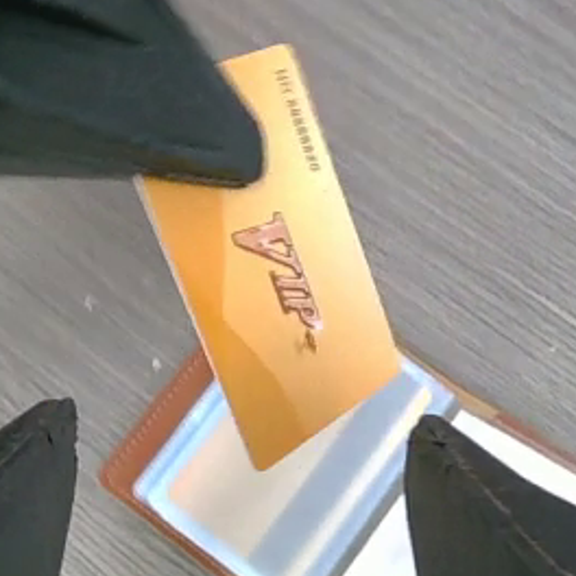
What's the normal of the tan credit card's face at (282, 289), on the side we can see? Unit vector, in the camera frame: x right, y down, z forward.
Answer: [0.64, -0.09, -0.76]
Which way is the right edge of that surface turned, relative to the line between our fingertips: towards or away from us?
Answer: Away
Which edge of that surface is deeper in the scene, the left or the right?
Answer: Right
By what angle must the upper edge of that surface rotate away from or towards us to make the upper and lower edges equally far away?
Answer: Turn it towards us by 6 deg
